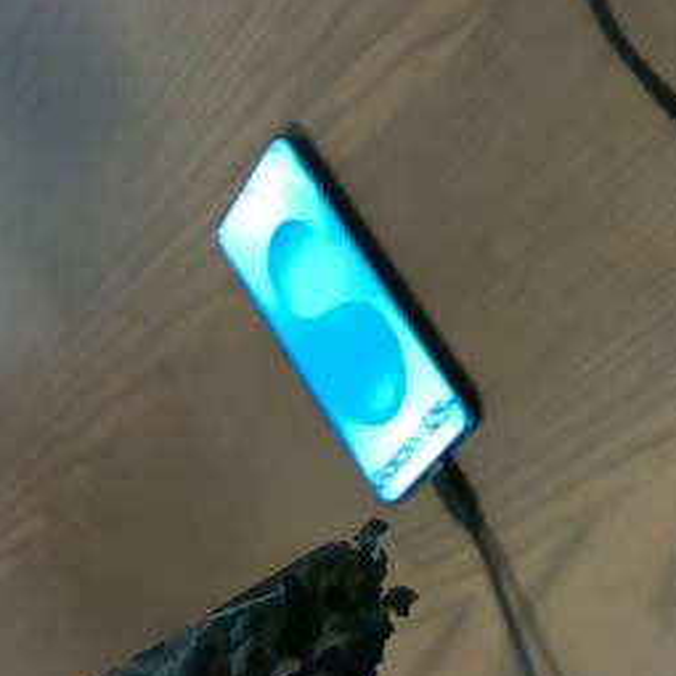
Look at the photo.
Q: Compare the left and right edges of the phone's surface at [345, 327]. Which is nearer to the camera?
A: Right.
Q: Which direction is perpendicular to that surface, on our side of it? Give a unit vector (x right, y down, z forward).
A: x=-0.78, y=0.20, z=-0.60
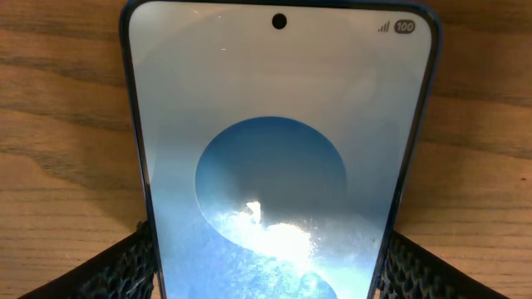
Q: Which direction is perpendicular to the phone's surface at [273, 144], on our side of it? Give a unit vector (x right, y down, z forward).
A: x=-0.02, y=0.36, z=-0.93
